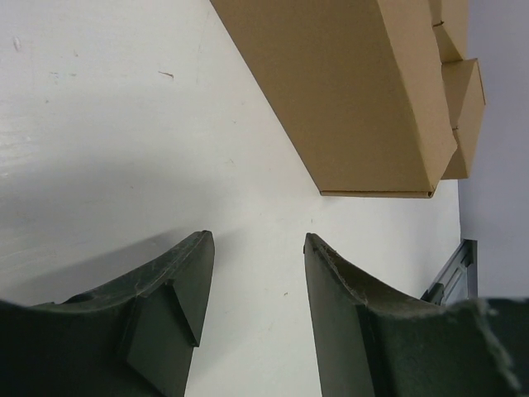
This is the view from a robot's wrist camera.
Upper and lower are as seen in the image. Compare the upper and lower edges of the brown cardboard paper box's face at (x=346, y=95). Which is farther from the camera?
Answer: lower
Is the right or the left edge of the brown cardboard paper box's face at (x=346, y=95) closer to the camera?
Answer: right
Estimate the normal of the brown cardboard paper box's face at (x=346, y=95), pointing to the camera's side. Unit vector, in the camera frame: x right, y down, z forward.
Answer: [-0.48, 0.71, -0.52]
